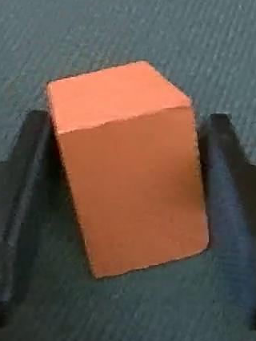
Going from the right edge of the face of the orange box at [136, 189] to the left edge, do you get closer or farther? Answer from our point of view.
Closer

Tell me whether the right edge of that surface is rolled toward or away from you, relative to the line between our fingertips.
Away from me

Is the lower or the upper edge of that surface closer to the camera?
The upper edge

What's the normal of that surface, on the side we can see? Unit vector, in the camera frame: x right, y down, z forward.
[0.15, 0.34, -0.93]

